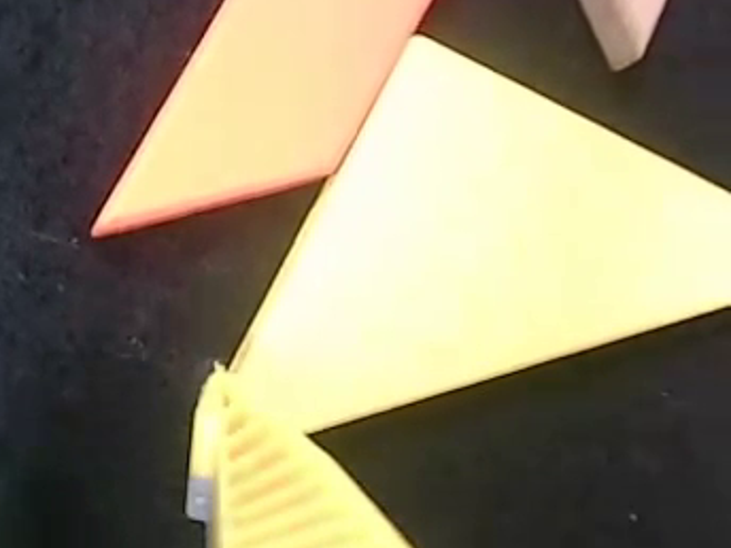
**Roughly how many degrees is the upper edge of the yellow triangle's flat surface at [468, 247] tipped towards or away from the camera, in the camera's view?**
7° away

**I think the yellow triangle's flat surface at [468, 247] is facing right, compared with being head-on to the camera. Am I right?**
Yes

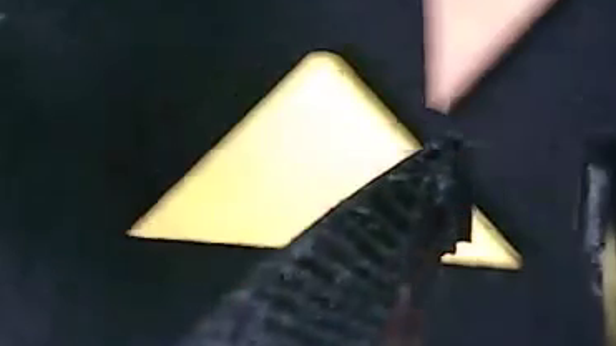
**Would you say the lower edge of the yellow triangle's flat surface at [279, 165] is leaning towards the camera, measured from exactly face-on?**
No

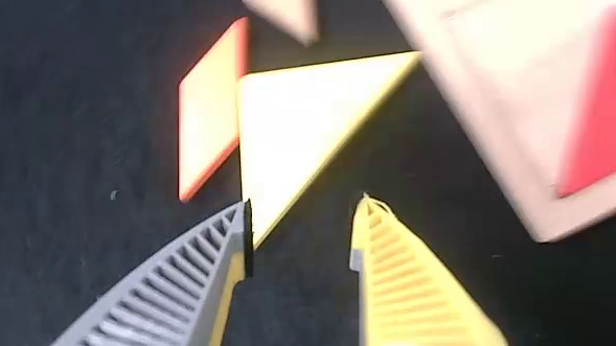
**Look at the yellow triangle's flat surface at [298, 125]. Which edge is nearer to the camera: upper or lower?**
Lower

